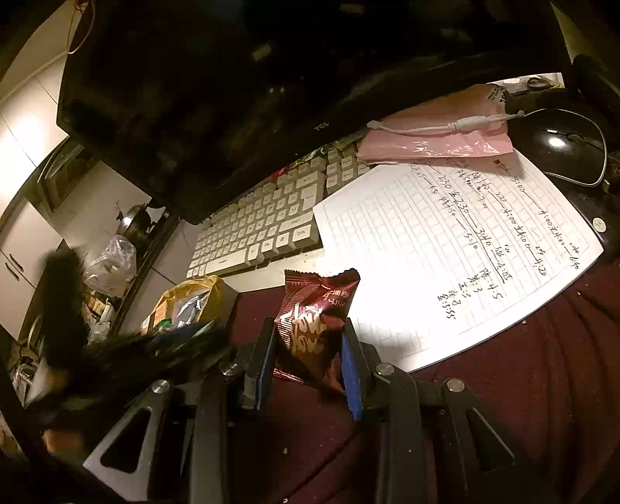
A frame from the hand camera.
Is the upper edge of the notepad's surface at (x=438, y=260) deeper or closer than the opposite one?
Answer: Deeper
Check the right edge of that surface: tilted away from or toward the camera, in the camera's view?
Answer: Toward
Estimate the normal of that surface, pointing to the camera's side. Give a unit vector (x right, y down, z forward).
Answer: [-0.63, -0.36, -0.69]
